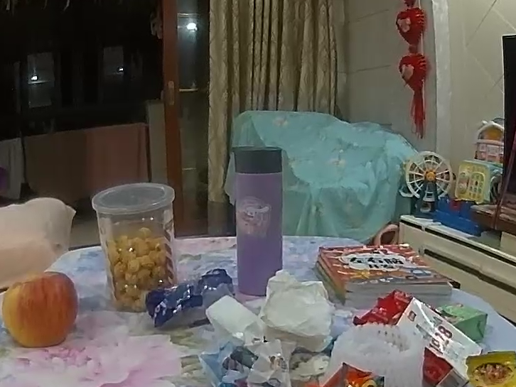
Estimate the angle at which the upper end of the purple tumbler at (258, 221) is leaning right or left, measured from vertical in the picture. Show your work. Ends: upper (258, 146); lower (257, 295)
Result: right by 1 degree
